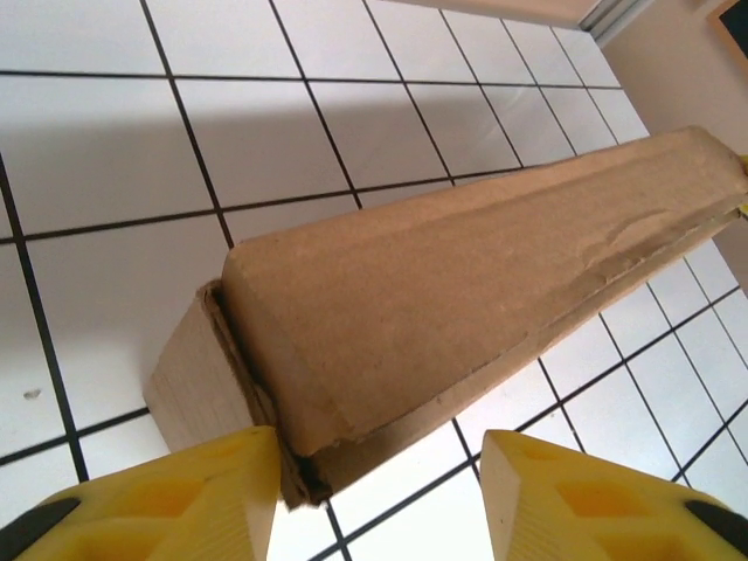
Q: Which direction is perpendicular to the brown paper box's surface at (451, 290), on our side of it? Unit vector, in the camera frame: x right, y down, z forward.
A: x=0.39, y=-0.49, z=-0.78
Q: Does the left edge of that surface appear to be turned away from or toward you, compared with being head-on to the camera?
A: toward me
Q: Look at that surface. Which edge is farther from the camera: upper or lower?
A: the upper edge
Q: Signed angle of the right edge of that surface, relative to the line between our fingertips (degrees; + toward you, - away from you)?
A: -23
